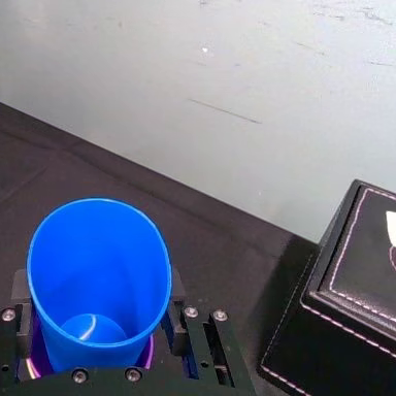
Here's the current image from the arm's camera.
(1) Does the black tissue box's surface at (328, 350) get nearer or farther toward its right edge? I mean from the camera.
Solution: nearer
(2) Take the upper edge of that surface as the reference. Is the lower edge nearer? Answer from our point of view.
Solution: no
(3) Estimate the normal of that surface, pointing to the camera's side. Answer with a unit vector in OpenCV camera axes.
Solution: x=-0.44, y=0.54, z=-0.72
